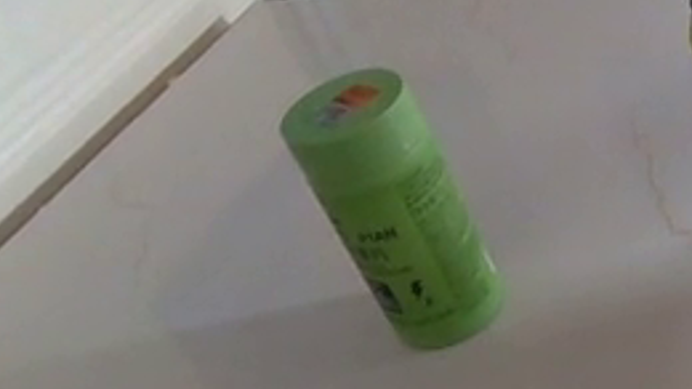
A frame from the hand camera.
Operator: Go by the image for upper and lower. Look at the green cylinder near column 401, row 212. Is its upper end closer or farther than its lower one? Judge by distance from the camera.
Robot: Closer.
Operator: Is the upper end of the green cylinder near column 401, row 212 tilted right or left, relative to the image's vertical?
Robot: Left.
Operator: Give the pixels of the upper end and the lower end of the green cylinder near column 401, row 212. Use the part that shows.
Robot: column 332, row 80 and column 466, row 338
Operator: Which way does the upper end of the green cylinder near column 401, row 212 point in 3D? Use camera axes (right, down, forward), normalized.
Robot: x=-0.41, y=-0.79, z=-0.46
